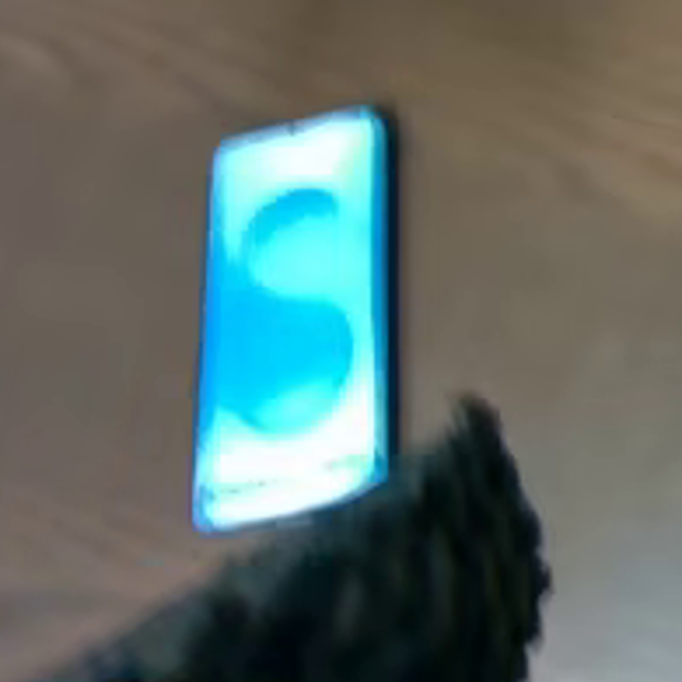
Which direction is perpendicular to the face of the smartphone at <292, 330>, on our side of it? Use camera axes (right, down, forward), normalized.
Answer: x=-0.60, y=-0.16, z=-0.78
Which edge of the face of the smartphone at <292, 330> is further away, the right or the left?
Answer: the left edge
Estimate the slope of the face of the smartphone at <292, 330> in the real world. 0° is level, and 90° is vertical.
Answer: 2°
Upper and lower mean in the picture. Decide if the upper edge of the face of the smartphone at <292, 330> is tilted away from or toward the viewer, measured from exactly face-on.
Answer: away from the viewer
